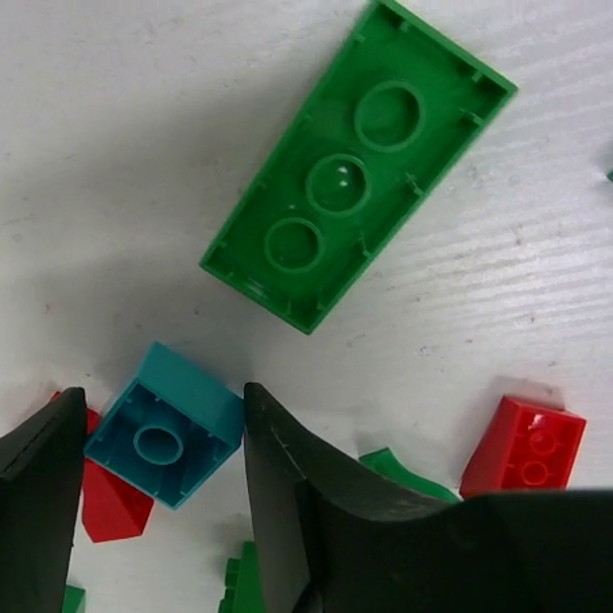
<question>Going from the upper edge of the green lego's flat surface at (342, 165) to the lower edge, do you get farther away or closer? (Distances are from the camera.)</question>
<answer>Farther away.</answer>
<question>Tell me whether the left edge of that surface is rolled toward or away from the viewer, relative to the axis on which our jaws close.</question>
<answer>Away.</answer>
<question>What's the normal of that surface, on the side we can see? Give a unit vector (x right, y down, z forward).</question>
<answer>x=-0.04, y=0.40, z=-0.91</answer>
